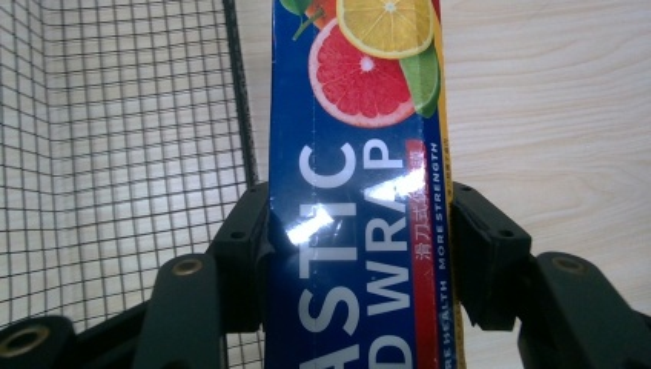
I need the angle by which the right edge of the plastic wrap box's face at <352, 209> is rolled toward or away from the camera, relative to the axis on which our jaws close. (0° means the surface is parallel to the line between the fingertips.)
0 degrees

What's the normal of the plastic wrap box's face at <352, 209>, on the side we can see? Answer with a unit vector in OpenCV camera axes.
[0.00, -0.17, -0.99]

